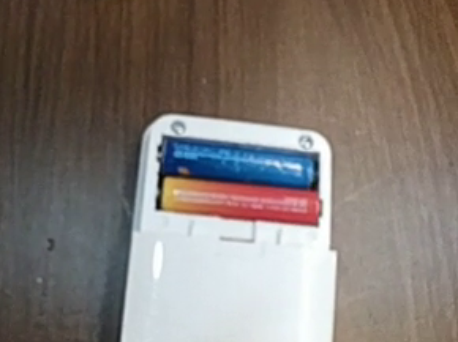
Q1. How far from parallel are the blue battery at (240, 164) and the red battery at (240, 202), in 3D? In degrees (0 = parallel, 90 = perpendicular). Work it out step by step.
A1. Ends: right (318, 173); left (162, 156)
Axis, left to right (right, down, forward): [0.98, 0.10, 0.19]
Other ends: right (319, 211); left (161, 192)
Other axis, left to right: [0.99, 0.12, 0.10]
Result: 5 degrees

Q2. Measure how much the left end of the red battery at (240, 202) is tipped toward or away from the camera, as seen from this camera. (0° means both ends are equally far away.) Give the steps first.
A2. Ends: left (161, 192); right (319, 211)
Axis, right to left (right, down, forward): [-0.99, -0.12, -0.10]
Result: 7 degrees toward

